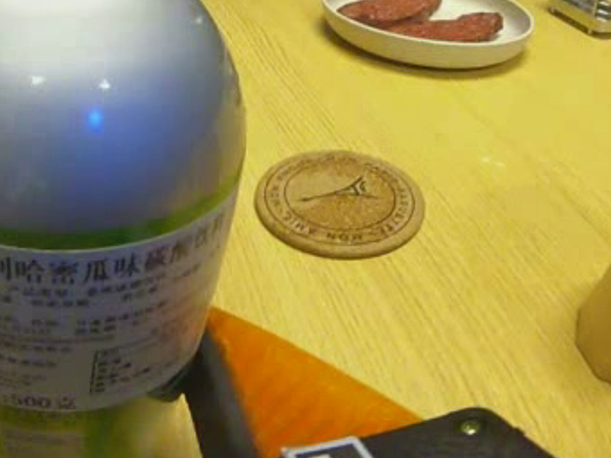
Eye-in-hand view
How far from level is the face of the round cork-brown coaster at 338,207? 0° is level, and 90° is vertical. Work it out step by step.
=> Normal (right, down, forward): [0.15, -0.68, -0.72]
Up: [0.15, -0.69, -0.71]
Result: 1 degree
